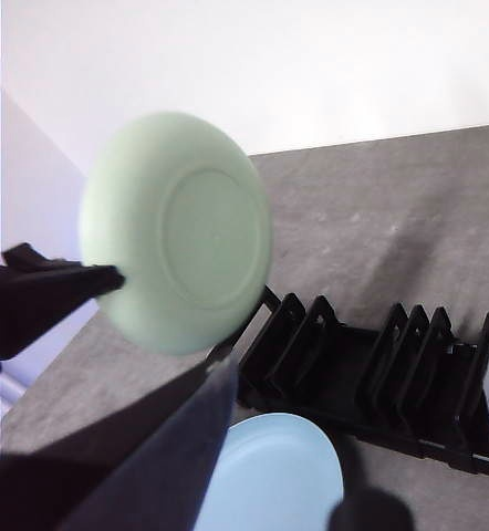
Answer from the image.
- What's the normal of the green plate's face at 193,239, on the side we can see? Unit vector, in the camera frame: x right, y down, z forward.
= [0.68, 0.06, -0.73]
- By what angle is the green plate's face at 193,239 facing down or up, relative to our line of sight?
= Down by 2 deg
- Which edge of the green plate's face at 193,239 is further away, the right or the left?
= The right edge
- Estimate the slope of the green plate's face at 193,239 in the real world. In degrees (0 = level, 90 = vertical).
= 88 deg
